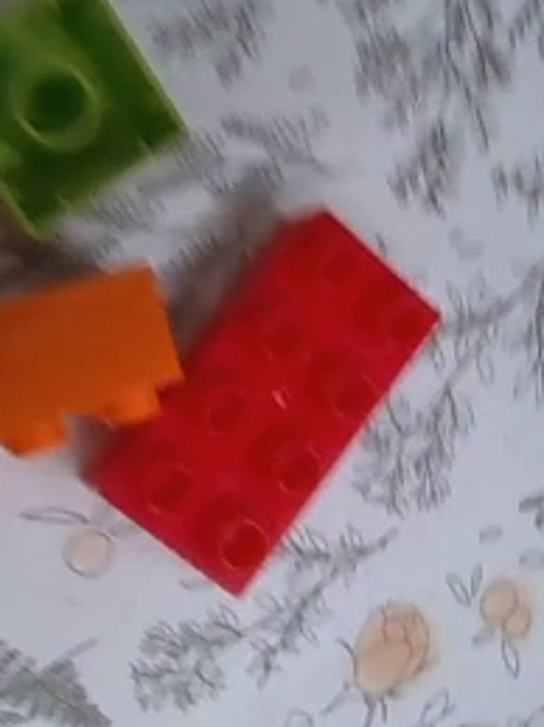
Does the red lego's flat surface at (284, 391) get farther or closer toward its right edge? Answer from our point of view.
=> farther
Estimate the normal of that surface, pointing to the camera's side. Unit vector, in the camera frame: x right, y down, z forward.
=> [0.31, -0.01, -0.95]
